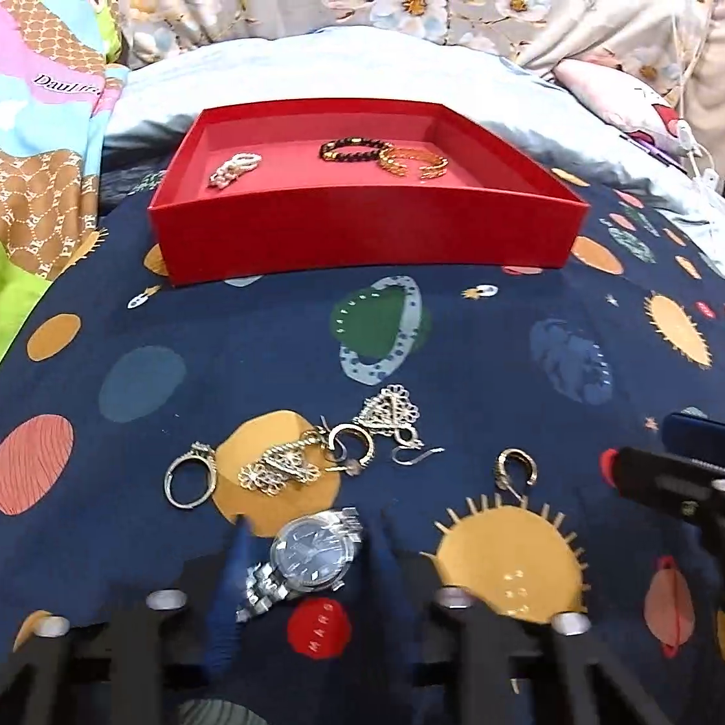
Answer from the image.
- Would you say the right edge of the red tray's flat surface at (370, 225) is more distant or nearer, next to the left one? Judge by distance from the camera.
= More distant.
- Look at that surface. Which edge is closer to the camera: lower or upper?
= Upper.
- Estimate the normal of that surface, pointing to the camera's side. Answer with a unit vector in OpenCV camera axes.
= x=0.19, y=0.77, z=-0.61
